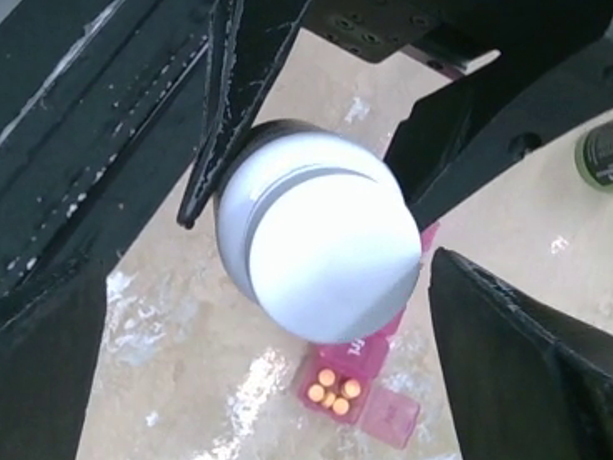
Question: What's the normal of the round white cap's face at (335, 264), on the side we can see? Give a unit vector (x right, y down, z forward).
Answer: [0.18, 0.23, -0.96]

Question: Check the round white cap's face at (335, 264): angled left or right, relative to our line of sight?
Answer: Right

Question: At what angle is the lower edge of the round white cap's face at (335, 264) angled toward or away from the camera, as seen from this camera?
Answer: 16 degrees away

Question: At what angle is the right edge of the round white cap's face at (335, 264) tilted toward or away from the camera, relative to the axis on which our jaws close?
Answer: 8 degrees away

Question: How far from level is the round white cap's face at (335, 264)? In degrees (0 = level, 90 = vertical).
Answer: 20 degrees

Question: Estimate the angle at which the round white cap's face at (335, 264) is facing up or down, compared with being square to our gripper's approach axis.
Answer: 41 degrees up

